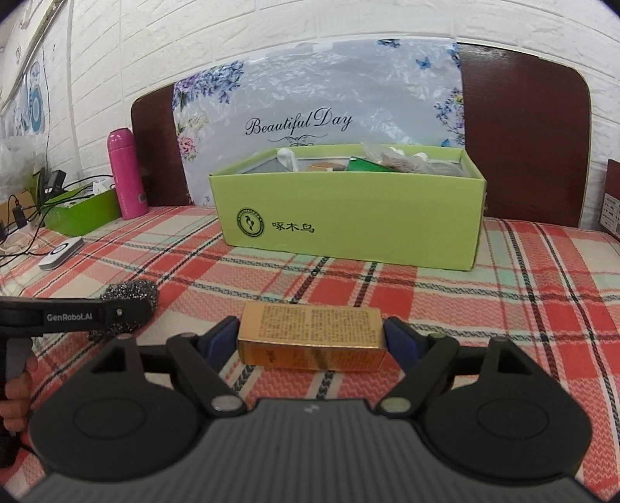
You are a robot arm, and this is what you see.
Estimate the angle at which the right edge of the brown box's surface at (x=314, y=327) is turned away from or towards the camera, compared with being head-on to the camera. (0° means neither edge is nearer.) 6° away from the camera
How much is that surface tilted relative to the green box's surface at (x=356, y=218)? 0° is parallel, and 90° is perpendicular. 87°
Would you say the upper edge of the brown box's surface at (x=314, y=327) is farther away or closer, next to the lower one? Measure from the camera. farther away
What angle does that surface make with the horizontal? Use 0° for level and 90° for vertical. 13°
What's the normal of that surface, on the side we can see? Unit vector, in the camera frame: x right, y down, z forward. x=0.07, y=-0.78, z=-0.62
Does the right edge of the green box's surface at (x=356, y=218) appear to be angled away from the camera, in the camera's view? no
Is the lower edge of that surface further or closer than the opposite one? further
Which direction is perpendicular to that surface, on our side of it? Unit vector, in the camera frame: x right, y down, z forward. x=-0.37, y=0.50, z=-0.78
